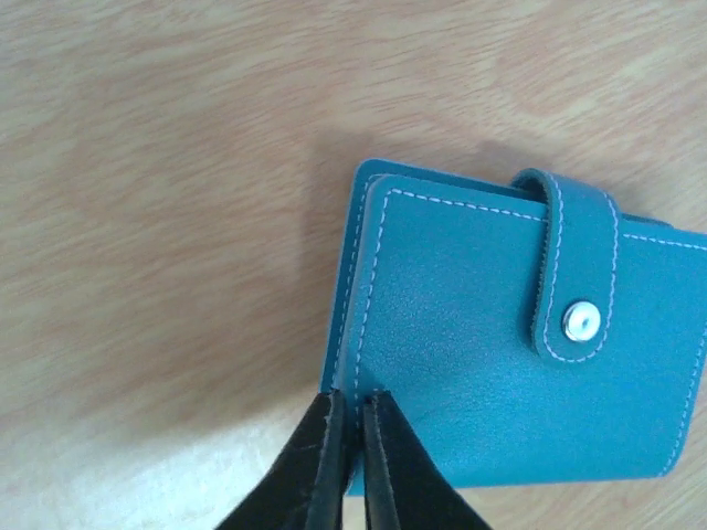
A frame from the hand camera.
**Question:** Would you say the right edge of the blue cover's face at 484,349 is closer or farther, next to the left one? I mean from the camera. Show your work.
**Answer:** Normal (right, down, forward): (0.25, 0.18, -0.95)
Result: Farther.

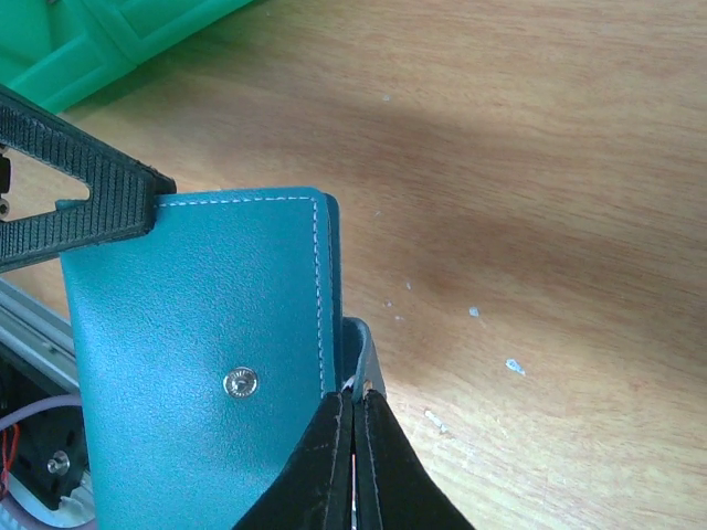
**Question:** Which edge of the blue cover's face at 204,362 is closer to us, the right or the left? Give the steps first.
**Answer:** Normal (right, down, forward): (-0.09, 0.10, -0.99)
Result: The right edge.

